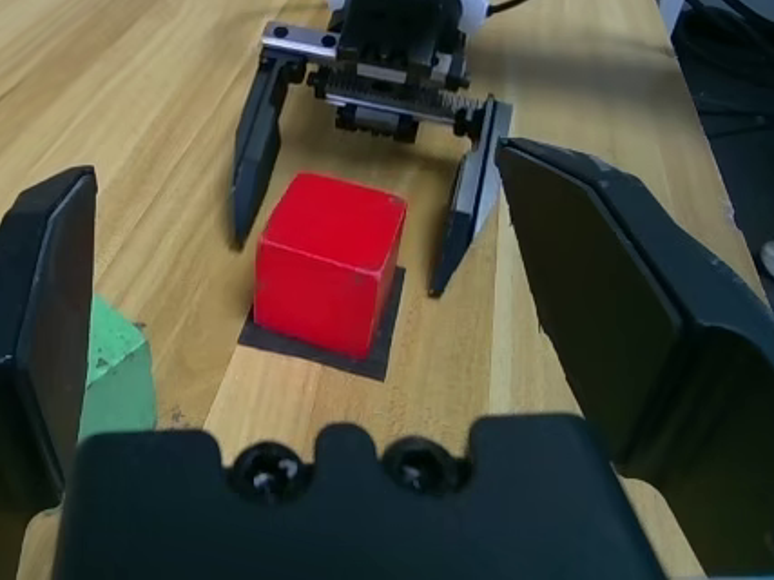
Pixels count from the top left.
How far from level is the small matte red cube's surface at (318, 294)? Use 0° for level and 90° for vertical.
89°
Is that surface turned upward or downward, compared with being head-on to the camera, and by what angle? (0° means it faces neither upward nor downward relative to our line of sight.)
Down by 43°
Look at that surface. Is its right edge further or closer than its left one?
Closer
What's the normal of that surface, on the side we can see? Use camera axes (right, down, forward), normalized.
[-0.21, 0.65, -0.73]
